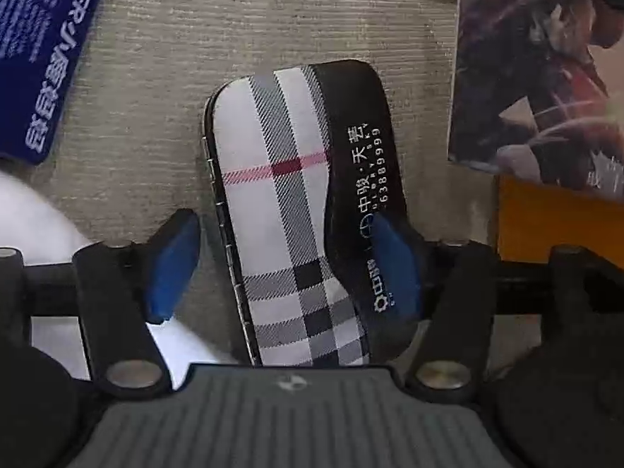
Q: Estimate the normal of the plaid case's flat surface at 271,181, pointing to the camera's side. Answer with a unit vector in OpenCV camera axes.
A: [0.35, 0.09, -0.93]
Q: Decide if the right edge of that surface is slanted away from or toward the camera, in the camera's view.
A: Away.
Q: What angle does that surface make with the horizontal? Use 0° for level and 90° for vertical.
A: 10 degrees.
